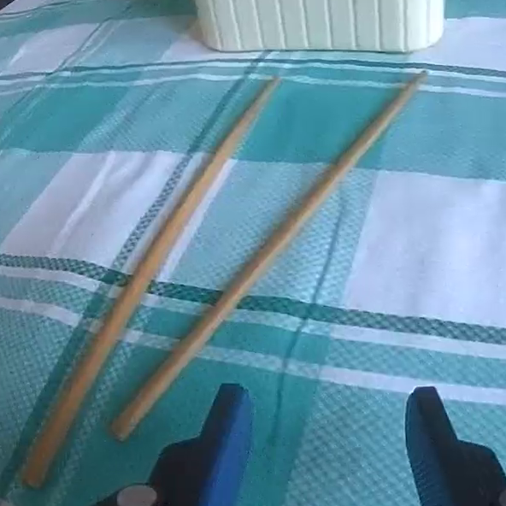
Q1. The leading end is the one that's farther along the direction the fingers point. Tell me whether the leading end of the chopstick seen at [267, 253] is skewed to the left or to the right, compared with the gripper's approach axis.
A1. Right

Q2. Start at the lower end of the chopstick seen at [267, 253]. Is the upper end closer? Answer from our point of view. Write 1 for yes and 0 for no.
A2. 0

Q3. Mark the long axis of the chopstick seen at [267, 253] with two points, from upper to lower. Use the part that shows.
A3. [425, 73] and [116, 437]

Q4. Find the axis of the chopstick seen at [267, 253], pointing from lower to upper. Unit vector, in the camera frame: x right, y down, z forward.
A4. (0.58, -0.67, 0.46)

